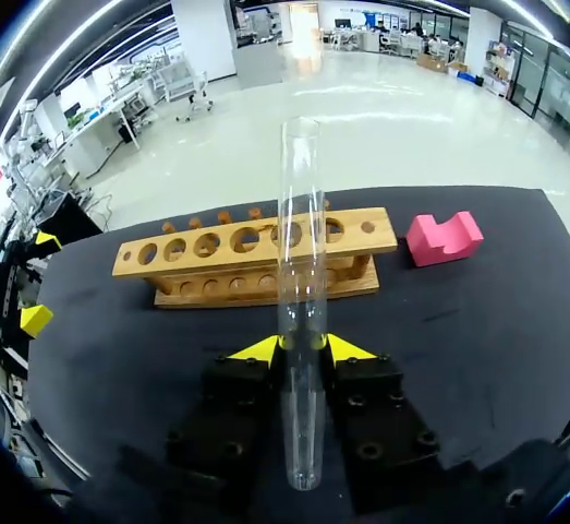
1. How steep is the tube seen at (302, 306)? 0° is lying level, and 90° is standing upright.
22 degrees.
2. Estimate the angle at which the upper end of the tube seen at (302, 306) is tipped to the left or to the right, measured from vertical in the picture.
1 degree to the left.
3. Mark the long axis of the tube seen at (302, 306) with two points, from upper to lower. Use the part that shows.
(299, 118) and (308, 489)
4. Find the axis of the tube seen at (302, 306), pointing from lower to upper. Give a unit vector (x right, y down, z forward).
(-0.01, -0.99, 0.15)
